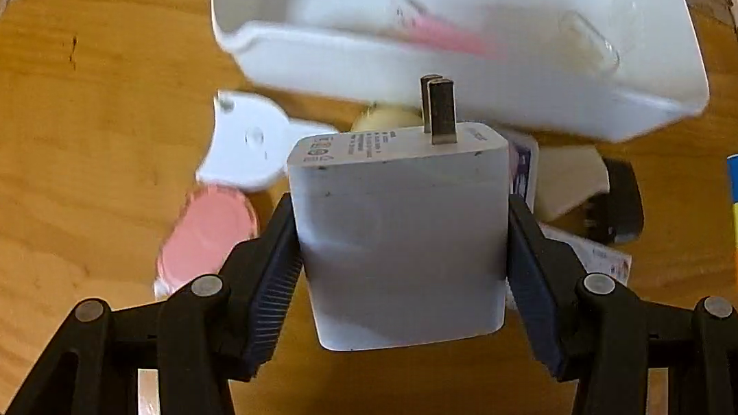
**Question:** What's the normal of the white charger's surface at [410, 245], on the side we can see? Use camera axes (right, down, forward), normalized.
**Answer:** (0.02, 0.39, -0.92)

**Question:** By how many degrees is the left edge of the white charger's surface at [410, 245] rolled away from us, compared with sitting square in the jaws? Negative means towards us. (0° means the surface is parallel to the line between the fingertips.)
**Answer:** -4

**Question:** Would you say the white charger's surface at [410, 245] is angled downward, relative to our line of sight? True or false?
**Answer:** True.

